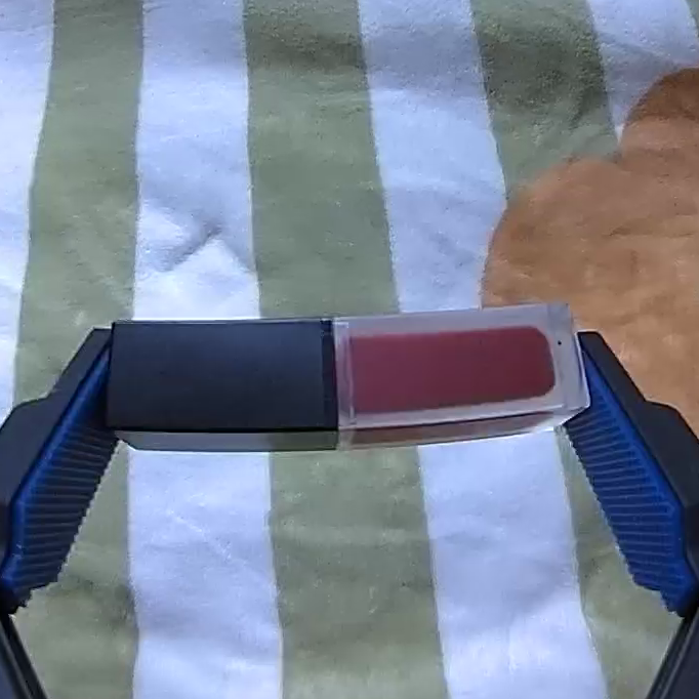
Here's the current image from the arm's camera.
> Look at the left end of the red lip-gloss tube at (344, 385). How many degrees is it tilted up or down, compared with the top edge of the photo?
Down by 3°
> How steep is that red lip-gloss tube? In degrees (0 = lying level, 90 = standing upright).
4°
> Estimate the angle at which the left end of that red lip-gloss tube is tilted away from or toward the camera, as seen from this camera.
Toward the camera by 2°
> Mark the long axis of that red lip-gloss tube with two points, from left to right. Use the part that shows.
(103, 387) and (584, 363)
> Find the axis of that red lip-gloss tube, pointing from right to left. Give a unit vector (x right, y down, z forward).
[-1.00, 0.05, -0.04]
